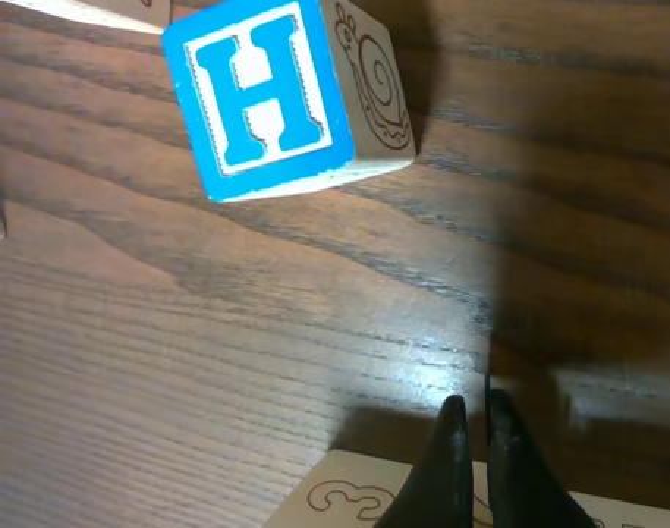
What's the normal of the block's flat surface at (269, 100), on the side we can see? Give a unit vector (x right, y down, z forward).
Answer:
(-0.48, 0.18, -0.86)
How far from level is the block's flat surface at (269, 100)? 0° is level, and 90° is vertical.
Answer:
1°
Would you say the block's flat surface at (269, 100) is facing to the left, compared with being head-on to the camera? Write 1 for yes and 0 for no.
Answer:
1
